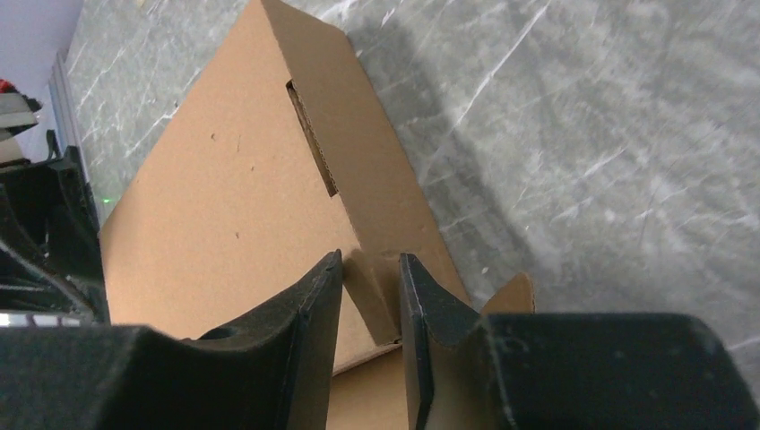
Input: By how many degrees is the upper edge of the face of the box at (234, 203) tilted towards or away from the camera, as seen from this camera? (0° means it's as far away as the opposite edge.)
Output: 3 degrees away from the camera
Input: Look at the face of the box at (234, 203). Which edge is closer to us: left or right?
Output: the right edge
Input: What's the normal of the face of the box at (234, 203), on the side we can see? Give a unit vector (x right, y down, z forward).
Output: [-0.61, -0.01, -0.79]
